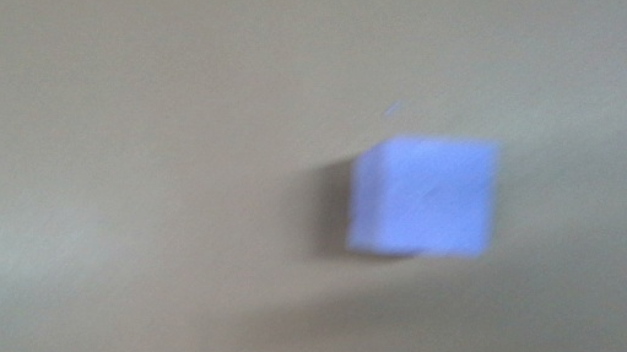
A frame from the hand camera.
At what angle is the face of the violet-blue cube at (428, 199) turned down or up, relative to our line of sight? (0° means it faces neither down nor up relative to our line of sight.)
Up by 3 degrees.
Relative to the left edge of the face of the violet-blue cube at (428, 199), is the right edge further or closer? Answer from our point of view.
Further.
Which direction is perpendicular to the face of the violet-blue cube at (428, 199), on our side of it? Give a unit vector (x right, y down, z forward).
[0.16, -0.10, -0.98]
